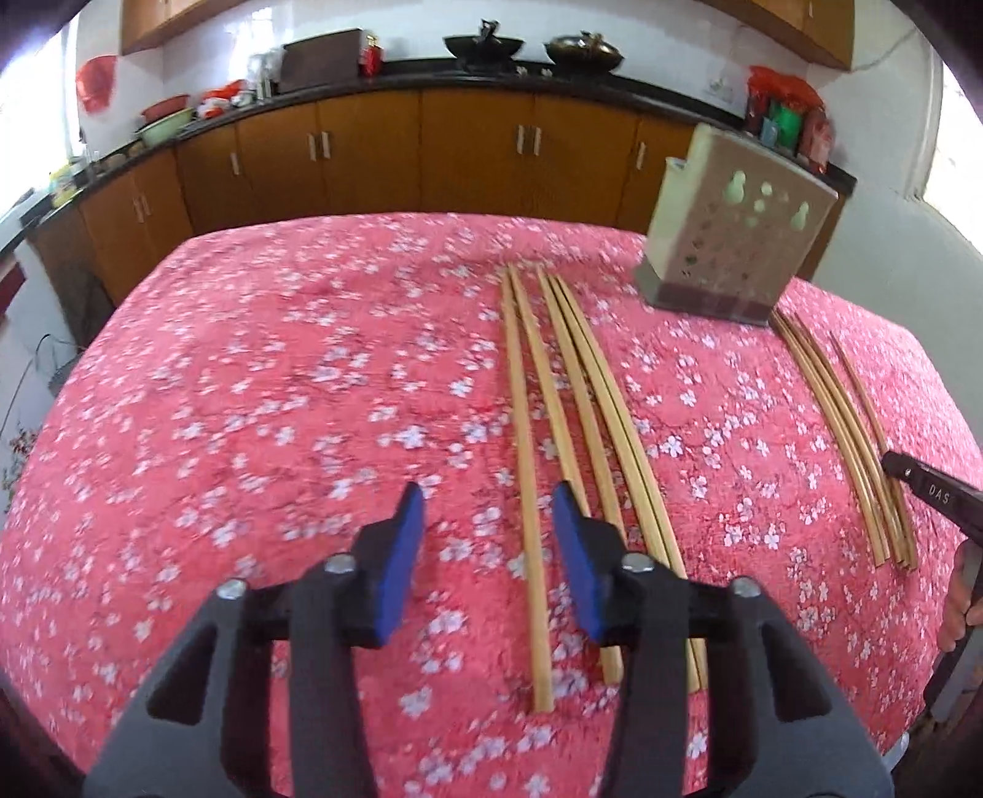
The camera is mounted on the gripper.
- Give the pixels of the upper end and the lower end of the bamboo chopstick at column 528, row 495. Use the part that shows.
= column 505, row 275 and column 544, row 711
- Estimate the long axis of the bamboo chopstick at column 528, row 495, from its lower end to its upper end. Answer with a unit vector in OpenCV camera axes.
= x=-0.03, y=-0.76, z=0.65
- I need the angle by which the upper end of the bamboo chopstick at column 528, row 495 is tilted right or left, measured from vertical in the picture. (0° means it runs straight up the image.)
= 5° left
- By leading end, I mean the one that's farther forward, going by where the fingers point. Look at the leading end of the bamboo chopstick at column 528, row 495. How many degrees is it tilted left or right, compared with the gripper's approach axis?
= 2° left
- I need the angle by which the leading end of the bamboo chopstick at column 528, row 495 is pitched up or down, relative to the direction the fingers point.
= 34° up
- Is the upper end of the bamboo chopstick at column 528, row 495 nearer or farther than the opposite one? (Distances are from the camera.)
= farther
